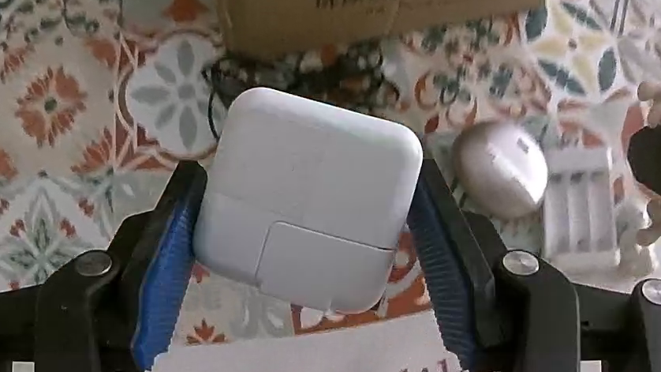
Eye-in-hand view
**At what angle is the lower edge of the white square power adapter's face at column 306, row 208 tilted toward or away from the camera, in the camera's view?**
away from the camera by 3°

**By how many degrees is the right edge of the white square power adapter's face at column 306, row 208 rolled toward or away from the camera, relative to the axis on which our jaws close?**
toward the camera by 3°

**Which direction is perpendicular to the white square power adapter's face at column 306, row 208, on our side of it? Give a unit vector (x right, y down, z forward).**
x=0.02, y=0.00, z=-1.00

